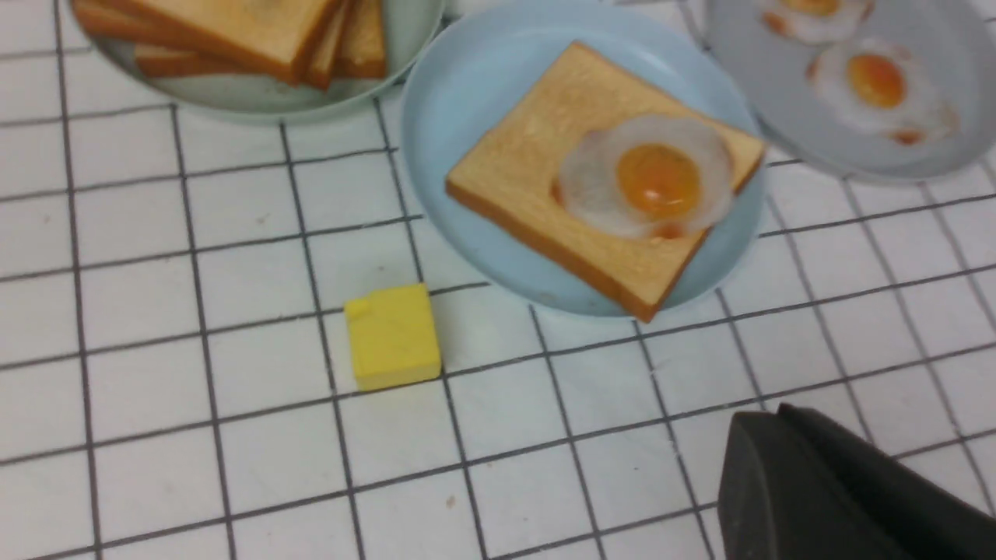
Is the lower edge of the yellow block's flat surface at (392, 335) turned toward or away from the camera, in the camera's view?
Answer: toward
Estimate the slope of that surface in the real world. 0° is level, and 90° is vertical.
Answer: 2 degrees
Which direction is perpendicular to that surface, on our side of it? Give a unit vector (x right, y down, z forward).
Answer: [0.11, -0.36, -0.92]
